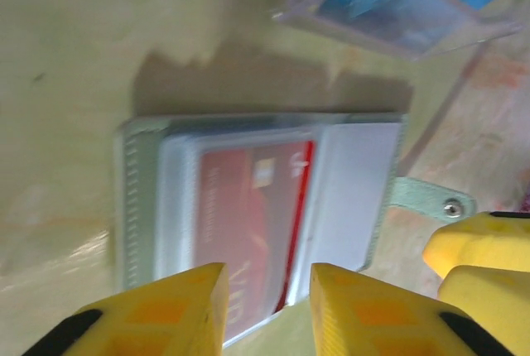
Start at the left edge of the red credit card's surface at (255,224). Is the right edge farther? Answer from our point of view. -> Yes.
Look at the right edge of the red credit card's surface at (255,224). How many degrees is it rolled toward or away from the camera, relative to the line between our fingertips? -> 41° away.
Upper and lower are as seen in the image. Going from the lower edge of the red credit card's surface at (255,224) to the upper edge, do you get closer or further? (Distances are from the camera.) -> Closer.
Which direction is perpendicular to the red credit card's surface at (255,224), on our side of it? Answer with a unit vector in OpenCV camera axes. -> x=0.64, y=0.36, z=-0.68
